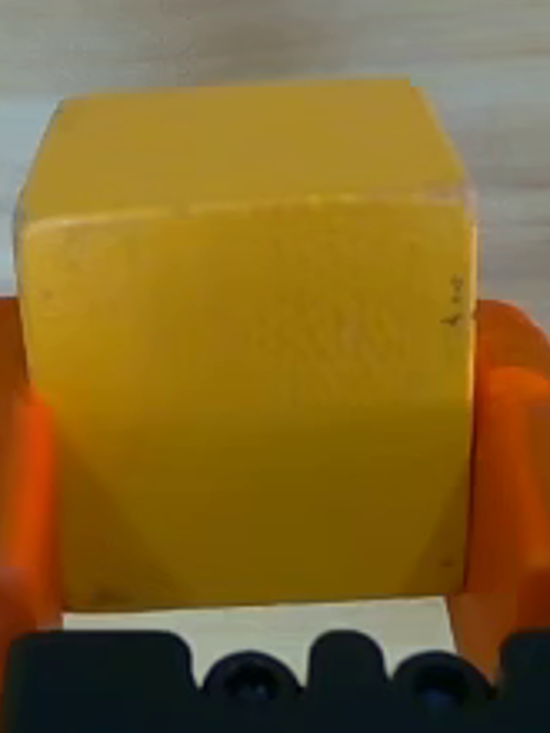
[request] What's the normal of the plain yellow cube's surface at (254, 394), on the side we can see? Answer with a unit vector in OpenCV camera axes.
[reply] x=0.02, y=0.44, z=-0.90
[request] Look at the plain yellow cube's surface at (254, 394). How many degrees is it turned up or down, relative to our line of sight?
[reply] Down by 27°
